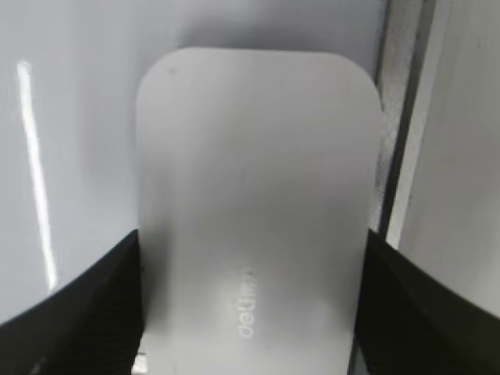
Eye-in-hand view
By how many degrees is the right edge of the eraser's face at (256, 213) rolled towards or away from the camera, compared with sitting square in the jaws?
towards by 3°
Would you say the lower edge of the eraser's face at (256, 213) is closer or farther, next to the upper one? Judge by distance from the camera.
farther
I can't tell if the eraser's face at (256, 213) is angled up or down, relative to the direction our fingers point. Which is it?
up
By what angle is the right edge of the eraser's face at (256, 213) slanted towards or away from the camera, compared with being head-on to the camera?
towards by 1°
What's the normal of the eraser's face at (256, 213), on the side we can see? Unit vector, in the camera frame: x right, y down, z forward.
[-0.04, 0.26, -0.96]
